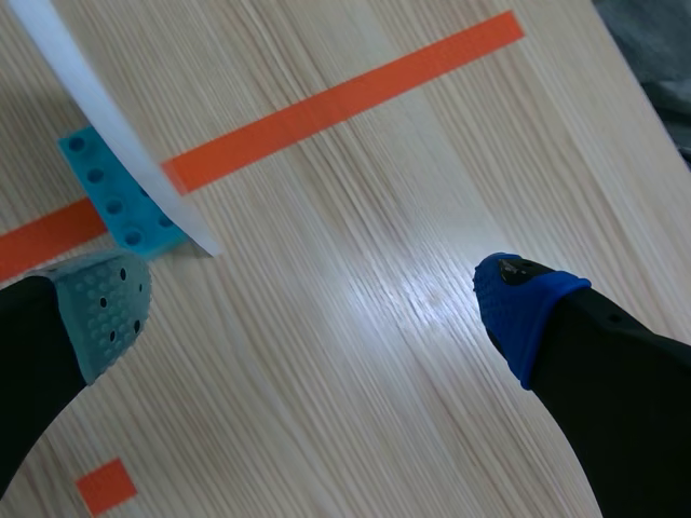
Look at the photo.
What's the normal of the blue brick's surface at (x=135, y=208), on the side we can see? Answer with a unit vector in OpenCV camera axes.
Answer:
x=0.13, y=-0.03, z=-0.99
